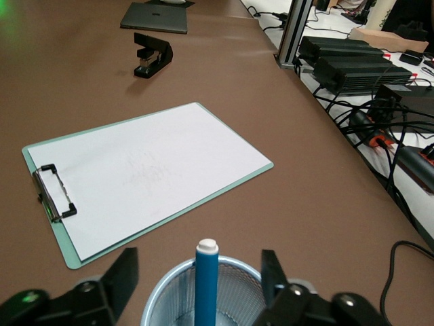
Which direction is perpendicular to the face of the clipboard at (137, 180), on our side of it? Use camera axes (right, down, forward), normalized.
x=0.14, y=-0.75, z=-0.65

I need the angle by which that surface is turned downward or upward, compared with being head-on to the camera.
45° up

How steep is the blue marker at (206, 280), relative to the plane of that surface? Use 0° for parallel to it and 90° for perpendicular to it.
55°

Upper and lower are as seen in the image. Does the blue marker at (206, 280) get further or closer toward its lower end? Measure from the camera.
further

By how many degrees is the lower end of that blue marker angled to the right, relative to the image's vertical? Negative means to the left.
-2

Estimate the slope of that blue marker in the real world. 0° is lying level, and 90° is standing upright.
55°

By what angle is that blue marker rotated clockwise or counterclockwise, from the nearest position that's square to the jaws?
3° CW

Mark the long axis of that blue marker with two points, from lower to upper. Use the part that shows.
(205, 325) and (207, 239)

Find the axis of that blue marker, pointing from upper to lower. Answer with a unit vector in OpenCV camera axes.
x=-0.03, y=0.99, z=0.12

